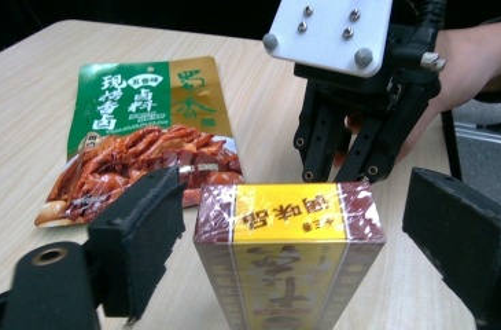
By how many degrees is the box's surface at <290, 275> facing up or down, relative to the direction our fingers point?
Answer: 28° down.
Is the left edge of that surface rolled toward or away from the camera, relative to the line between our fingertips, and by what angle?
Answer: 0°.
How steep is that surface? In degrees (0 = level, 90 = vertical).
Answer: 88°.
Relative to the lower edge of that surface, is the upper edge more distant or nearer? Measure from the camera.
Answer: Nearer.
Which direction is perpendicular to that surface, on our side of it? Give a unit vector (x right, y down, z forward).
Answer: (-0.04, 0.72, -0.70)
